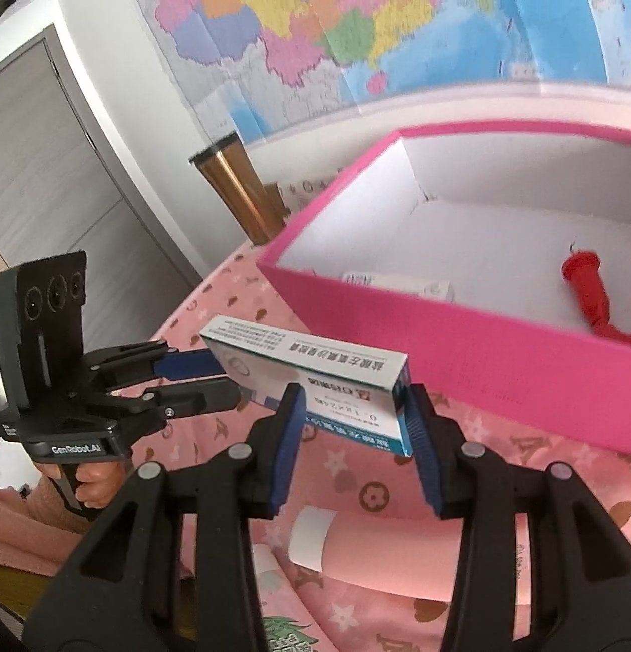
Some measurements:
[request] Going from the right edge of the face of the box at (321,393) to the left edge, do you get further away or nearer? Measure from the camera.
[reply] further away
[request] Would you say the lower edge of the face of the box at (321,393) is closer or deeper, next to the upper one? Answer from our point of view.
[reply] deeper
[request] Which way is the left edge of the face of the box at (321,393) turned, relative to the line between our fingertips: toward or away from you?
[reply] away
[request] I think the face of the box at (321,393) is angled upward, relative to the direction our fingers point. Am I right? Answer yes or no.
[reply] no
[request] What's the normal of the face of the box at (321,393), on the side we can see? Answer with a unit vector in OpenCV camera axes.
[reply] (-0.52, 0.62, -0.59)
